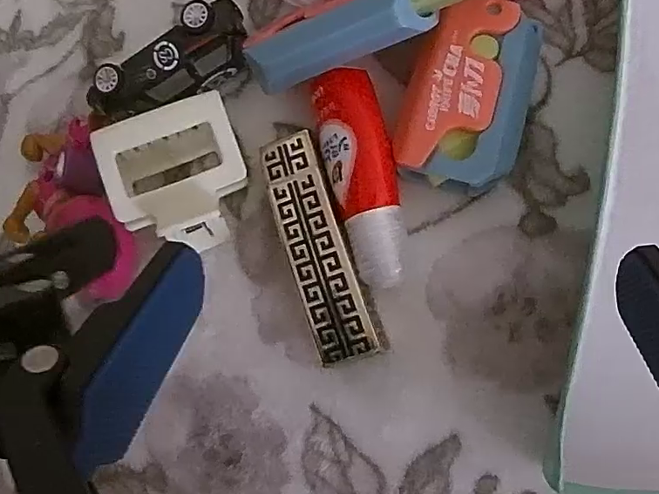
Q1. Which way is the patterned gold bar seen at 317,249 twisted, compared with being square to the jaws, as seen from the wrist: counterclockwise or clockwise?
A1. Counterclockwise.

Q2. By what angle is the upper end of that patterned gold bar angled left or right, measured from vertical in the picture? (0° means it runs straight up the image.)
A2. 18 degrees left.

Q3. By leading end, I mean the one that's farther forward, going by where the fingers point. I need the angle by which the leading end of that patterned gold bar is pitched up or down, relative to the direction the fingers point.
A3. 48 degrees up.

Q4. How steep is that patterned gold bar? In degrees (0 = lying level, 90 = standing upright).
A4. 0 degrees.

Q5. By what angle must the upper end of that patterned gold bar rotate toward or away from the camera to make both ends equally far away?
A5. Turn it 14 degrees toward the camera.

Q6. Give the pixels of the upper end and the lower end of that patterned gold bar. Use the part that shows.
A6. 282,137 and 356,359

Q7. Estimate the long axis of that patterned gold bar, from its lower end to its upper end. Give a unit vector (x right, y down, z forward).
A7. (-0.30, -0.93, 0.22)

